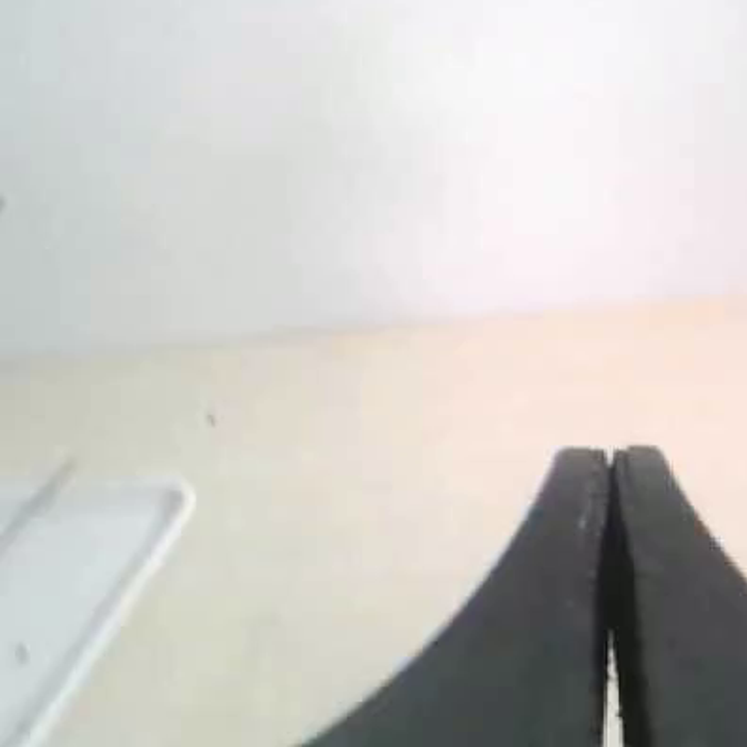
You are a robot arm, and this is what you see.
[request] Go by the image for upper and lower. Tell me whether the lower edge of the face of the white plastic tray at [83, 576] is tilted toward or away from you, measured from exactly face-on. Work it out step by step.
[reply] Normal (right, down, forward): (-0.21, -0.86, -0.47)
Result: toward
